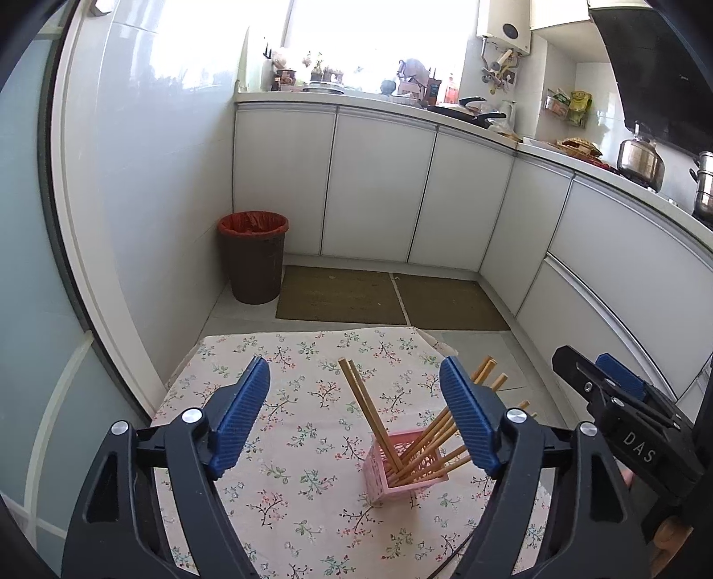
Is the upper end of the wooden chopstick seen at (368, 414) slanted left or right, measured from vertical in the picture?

Left.

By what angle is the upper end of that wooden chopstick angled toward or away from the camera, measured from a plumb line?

Away from the camera by 13°.

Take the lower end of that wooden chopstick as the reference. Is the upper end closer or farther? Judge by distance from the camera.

Closer.

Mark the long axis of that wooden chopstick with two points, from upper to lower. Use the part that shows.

(341, 358) and (397, 469)

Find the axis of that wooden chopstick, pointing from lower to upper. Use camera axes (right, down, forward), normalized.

(-0.38, -0.91, -0.15)

